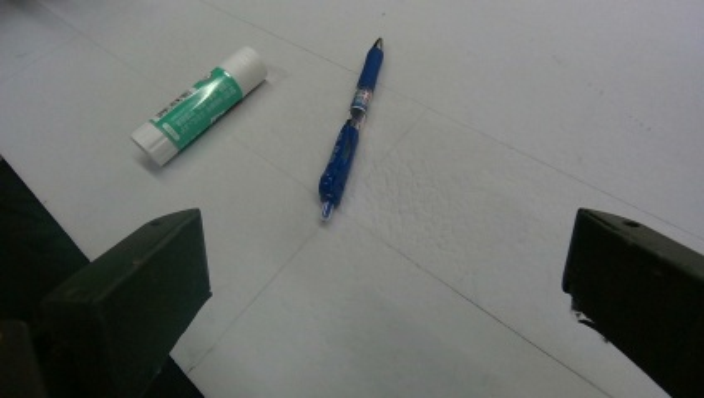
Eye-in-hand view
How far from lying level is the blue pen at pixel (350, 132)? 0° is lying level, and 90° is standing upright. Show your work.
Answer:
Ends: upper (381, 39); lower (321, 219)
Axis, lower to upper (right, down, forward): x=0.24, y=-0.83, z=0.50
Up: x=-0.10, y=-0.50, z=-0.86
Result: 2°.
